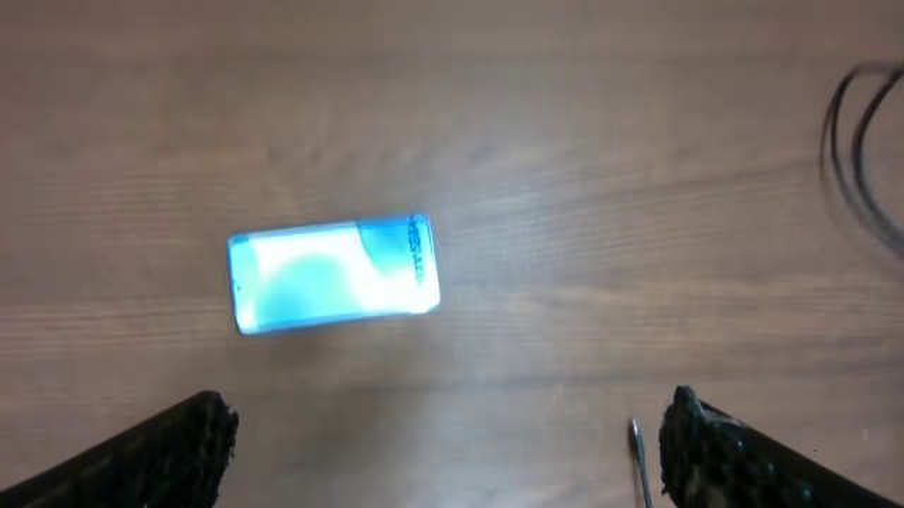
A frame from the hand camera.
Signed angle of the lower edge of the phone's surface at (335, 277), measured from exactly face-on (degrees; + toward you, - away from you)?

2

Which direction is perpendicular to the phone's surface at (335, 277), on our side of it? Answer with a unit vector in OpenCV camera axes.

x=0.11, y=-0.08, z=-0.99

